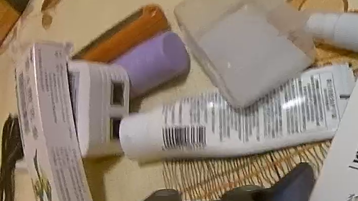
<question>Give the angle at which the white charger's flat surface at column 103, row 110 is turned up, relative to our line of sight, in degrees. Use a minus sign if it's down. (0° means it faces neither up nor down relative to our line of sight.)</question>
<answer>-1</answer>
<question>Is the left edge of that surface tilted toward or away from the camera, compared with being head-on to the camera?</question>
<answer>toward the camera</answer>
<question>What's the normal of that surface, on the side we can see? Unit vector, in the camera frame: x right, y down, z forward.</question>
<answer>(0.68, -0.01, -0.74)</answer>
